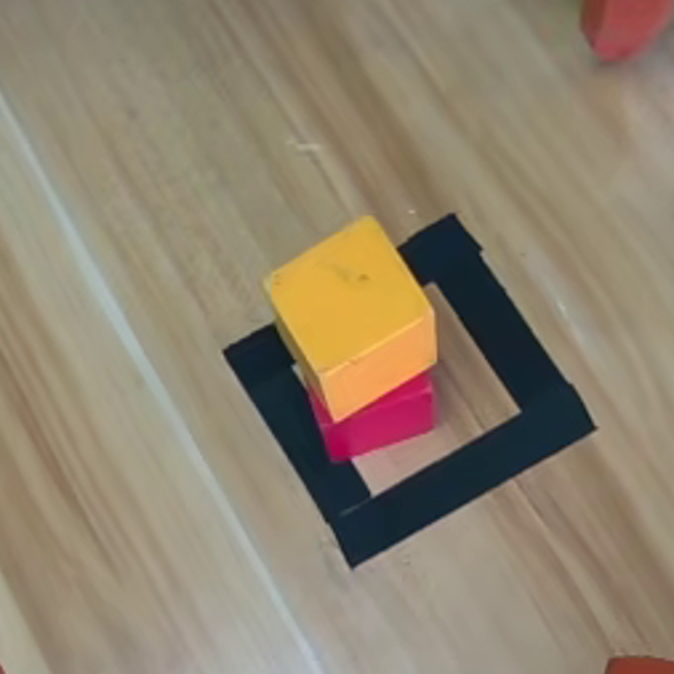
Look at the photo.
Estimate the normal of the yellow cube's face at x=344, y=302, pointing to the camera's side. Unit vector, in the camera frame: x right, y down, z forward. x=-0.13, y=-0.41, z=-0.90
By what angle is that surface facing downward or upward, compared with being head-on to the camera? upward by 26°
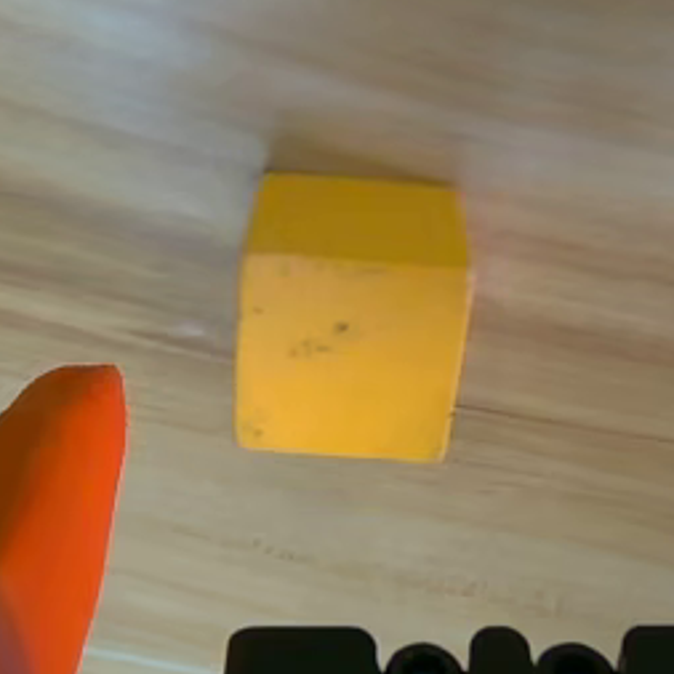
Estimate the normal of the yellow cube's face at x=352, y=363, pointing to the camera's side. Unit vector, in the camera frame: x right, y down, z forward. x=-0.01, y=0.48, z=-0.88
